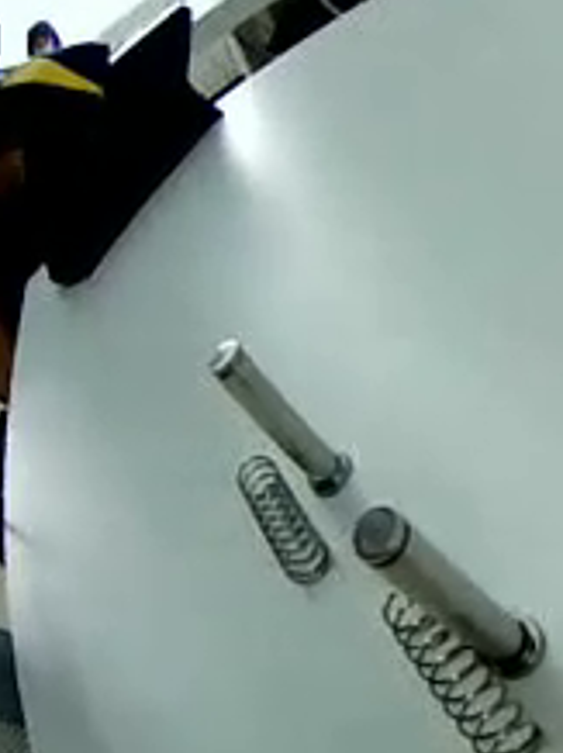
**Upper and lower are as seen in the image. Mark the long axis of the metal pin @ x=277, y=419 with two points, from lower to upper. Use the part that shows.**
x=342, y=485 and x=217, y=349

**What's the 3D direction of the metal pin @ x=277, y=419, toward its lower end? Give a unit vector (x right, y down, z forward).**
[0.59, 0.63, 0.51]

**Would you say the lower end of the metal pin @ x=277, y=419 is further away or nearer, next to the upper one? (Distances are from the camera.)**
further away

